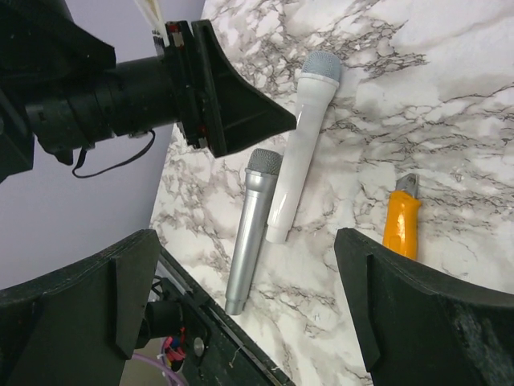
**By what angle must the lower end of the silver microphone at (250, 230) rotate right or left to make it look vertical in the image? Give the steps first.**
Ends: lower (233, 315); upper (267, 149)
Result: Turn it right by 12°.

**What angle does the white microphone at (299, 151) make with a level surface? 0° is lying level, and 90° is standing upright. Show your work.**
Ends: lower (273, 242); upper (327, 52)
Axis, upper to lower (right, down, forward): [-0.25, 0.95, 0.18]
Up: [-0.76, -0.14, -0.64]
Result: 3°.

